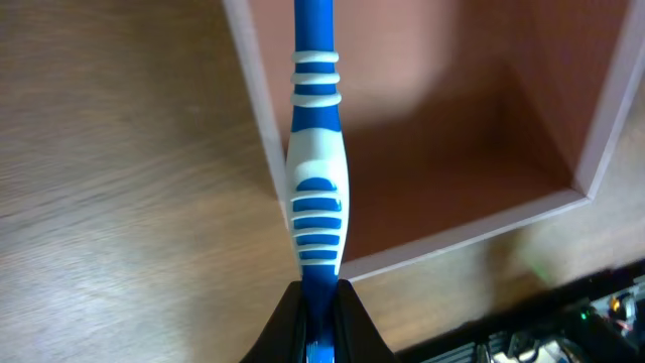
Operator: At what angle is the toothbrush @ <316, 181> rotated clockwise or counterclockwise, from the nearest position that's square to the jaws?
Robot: Counterclockwise by 1°.
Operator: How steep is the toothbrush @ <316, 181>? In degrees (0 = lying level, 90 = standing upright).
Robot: 20°.
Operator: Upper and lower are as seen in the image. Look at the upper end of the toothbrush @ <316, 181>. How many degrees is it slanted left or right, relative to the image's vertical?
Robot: Left by 1°.
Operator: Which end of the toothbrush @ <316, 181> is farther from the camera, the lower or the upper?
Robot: The lower end.
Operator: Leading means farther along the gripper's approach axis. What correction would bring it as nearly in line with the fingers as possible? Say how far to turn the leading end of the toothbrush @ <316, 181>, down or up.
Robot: Turn it down by 74°.
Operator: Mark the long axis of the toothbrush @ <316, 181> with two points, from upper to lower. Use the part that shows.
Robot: <313, 0> and <319, 362>
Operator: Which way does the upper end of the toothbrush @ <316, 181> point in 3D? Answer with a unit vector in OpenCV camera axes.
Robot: (-0.01, -0.98, -0.17)
